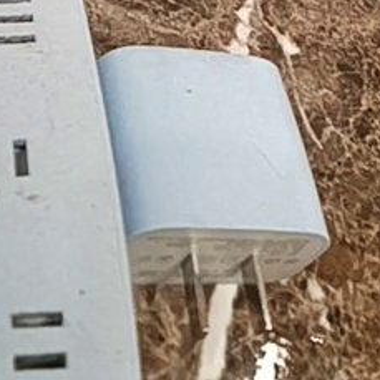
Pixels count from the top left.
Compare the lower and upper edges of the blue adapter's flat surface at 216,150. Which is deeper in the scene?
upper
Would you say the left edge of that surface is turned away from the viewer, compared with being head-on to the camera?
no
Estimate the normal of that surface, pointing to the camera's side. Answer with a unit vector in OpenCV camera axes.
x=0.28, y=-0.50, z=-0.82
